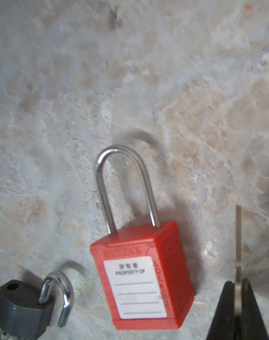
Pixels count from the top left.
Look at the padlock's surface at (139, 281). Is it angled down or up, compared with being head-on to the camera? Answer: down
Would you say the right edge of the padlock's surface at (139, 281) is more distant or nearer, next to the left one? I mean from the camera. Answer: nearer
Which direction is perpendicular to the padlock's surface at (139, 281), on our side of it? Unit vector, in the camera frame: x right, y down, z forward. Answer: x=-0.61, y=0.14, z=-0.78
